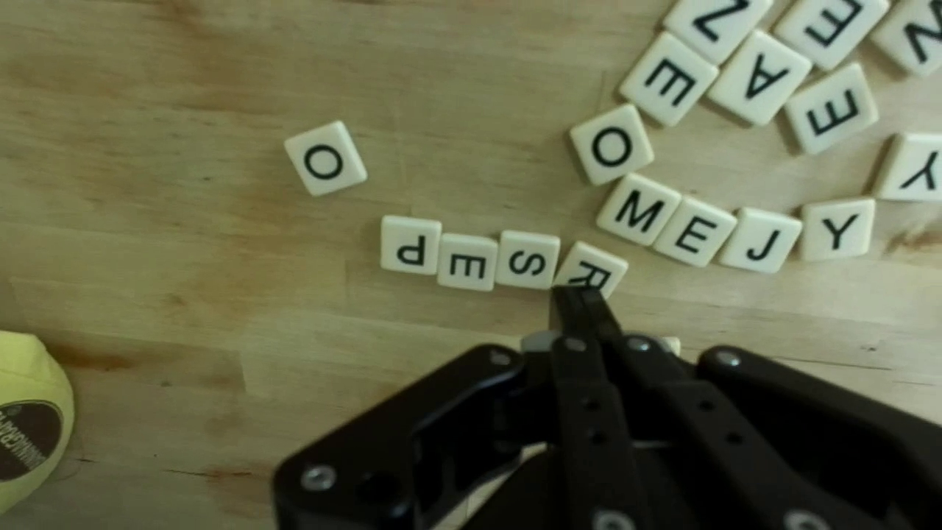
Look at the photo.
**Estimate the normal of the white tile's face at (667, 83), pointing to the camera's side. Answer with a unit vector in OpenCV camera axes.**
(-0.07, 0.53, -0.85)

